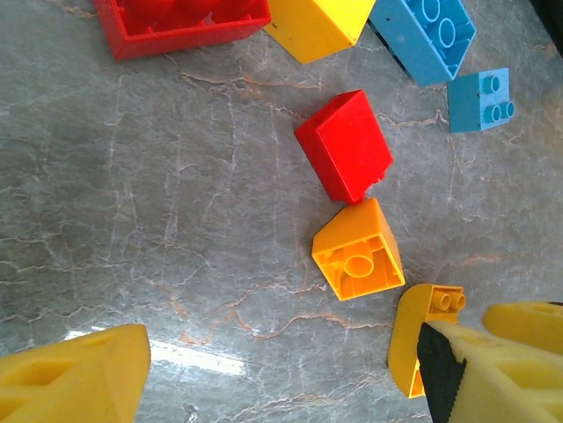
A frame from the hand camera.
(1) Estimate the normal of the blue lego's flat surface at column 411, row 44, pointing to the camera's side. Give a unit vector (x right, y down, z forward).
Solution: [-0.48, 0.86, -0.16]
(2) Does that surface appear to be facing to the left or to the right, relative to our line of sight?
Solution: to the left
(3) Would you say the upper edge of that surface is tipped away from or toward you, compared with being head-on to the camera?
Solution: toward me
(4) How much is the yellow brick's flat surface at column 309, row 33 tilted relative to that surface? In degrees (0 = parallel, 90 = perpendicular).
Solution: 5°
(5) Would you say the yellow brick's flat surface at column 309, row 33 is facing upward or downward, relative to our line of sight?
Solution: downward
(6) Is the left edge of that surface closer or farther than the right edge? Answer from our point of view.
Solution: farther
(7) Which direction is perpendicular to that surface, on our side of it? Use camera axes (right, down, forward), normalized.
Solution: [-0.40, 0.91, -0.13]
